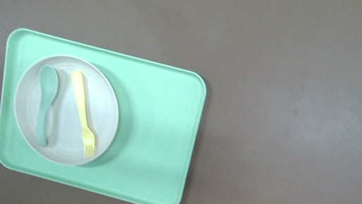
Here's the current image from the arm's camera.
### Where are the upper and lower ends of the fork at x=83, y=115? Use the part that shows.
x=74, y=70 and x=91, y=157

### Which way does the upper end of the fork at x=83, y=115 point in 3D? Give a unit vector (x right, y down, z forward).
x=-0.14, y=-0.98, z=0.15

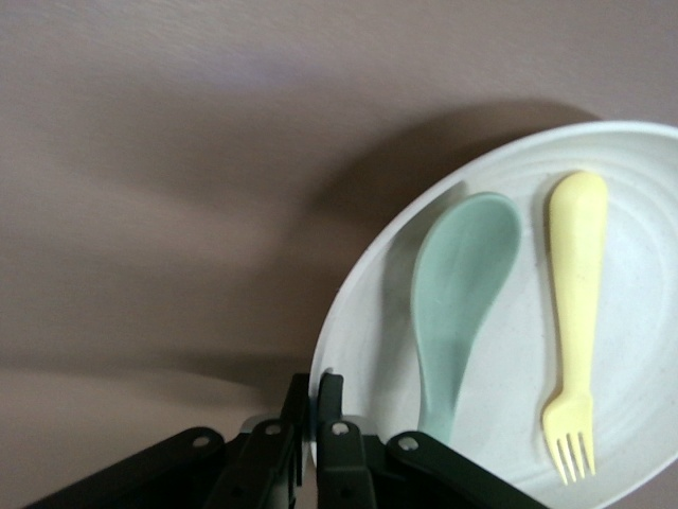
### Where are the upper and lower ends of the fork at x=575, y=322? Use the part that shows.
x=581, y=172 and x=568, y=485

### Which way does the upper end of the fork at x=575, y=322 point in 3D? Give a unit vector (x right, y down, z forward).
x=-0.22, y=-0.88, z=-0.42

